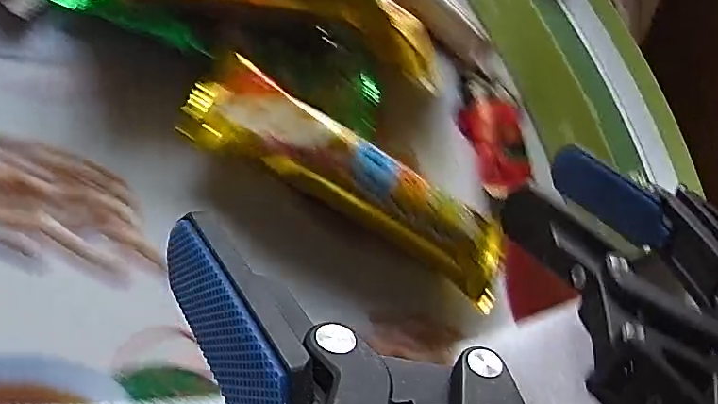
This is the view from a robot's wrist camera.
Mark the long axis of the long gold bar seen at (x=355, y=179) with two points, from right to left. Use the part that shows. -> (x=503, y=283) and (x=197, y=79)
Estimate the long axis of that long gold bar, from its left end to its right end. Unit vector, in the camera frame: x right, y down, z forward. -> (0.79, 0.50, 0.35)
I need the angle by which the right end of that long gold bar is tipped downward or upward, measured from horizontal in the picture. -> 34° downward
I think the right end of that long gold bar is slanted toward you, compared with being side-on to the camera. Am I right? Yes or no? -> no
